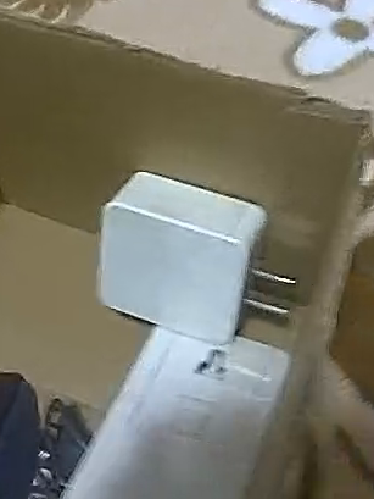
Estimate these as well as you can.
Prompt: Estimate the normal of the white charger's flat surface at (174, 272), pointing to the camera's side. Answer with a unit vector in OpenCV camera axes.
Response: (-0.35, 0.51, -0.78)

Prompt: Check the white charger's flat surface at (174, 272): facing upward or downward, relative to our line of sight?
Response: Downward.

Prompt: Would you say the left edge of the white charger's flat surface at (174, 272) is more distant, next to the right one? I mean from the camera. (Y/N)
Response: Y

